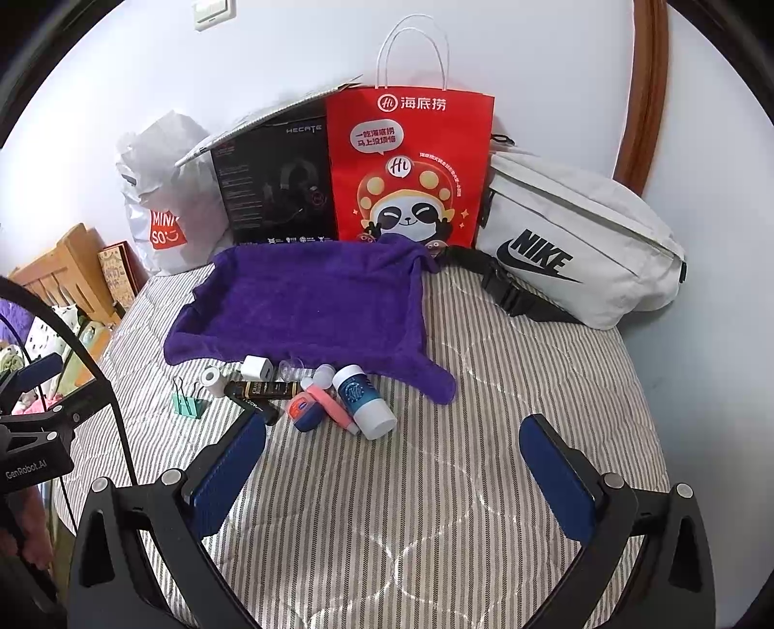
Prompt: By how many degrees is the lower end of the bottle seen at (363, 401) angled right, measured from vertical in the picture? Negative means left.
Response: 32

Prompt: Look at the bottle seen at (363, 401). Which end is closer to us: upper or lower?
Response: lower

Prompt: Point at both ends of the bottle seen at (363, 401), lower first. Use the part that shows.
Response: (384, 434) and (343, 368)

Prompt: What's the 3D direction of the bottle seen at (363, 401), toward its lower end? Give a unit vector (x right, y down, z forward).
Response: x=0.52, y=0.66, z=-0.55

